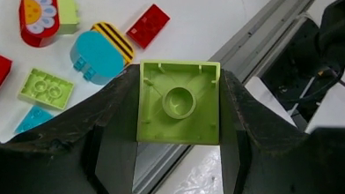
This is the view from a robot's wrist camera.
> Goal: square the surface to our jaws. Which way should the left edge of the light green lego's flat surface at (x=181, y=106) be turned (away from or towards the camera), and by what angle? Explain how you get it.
Normal (right, down, forward): x=-0.01, y=-0.10, z=-0.99
Line between the fingertips: x=1.00, y=0.01, z=-0.06
Result: turn it away from the camera by 3°
